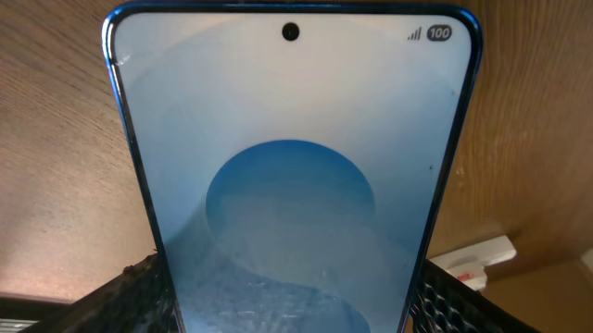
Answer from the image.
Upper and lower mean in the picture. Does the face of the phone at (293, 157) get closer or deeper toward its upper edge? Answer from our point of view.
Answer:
Closer
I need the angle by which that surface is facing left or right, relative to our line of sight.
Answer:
Left by 1 degree
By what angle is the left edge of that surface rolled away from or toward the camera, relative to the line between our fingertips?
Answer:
Away by 1 degree
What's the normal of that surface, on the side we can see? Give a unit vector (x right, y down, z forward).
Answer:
(-0.01, 0.41, -0.91)
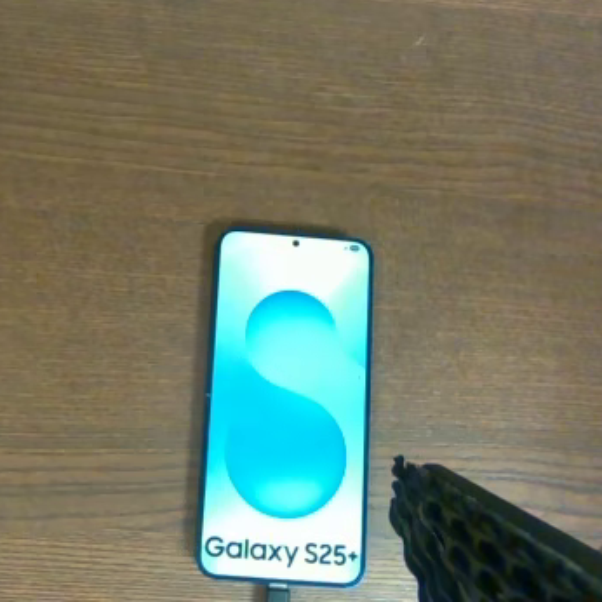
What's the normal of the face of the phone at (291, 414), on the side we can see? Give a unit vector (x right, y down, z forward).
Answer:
(0.29, -0.14, -0.95)
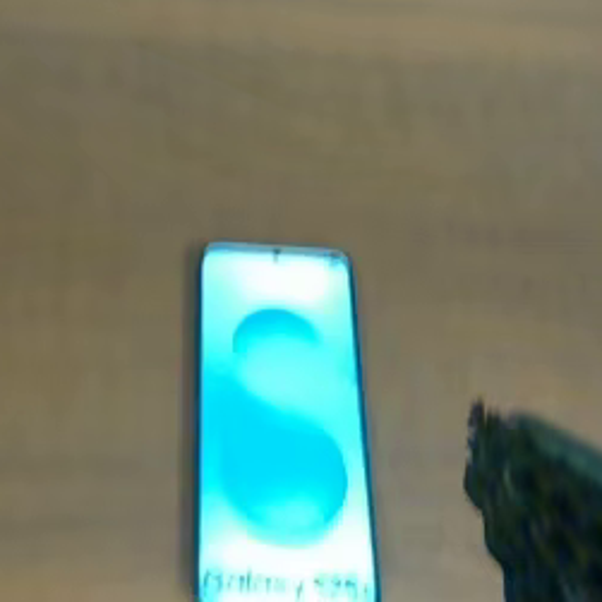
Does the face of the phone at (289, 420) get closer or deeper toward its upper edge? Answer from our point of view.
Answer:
Deeper
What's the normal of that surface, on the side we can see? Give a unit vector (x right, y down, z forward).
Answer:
(0.25, -0.31, -0.92)
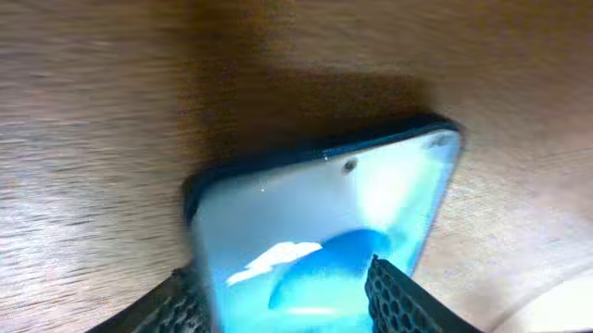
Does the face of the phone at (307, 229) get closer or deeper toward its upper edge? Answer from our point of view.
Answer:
Closer
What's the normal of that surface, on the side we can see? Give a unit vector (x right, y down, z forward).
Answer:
(0.23, 0.49, -0.84)
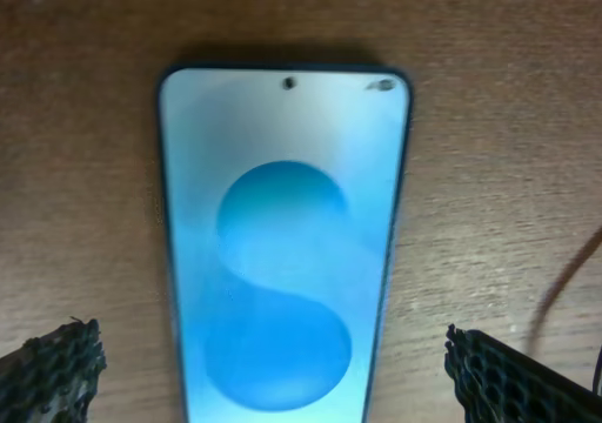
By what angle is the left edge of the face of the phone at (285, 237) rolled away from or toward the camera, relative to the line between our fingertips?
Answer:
Toward by 6 degrees
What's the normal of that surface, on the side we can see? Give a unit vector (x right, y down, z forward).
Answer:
(0.14, 0.34, -0.93)
